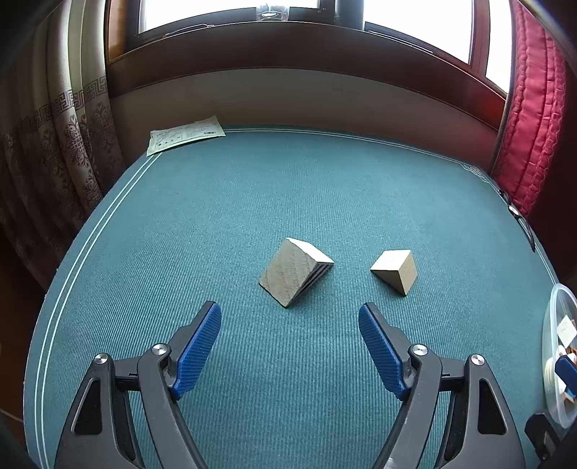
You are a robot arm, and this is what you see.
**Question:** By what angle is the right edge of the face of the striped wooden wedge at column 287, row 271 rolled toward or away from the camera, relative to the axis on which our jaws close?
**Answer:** toward the camera by 28°

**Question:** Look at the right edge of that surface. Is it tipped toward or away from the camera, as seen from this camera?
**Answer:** toward the camera

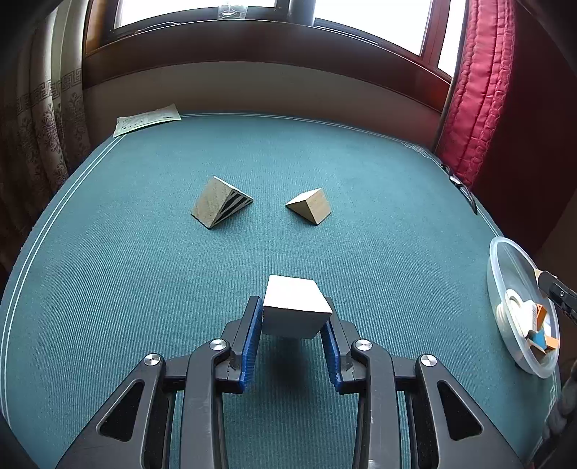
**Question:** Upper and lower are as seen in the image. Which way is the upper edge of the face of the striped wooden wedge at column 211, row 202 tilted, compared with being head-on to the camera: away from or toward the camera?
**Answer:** away from the camera

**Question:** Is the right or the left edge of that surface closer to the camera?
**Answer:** the right edge

